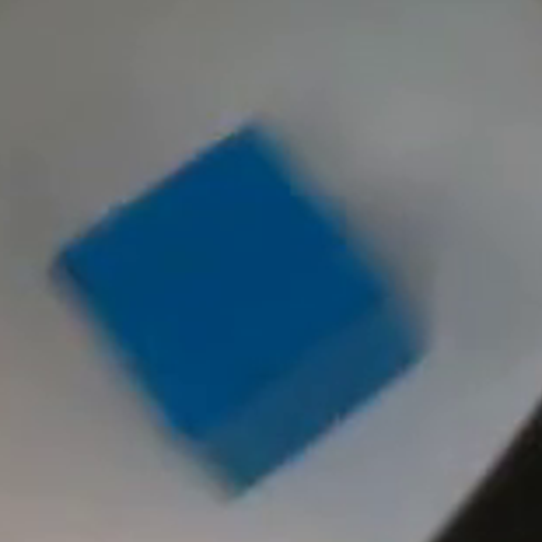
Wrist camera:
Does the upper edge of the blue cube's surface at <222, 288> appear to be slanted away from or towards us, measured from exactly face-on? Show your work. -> Normal (right, down, forward): x=-0.17, y=-0.39, z=-0.90
Result: away
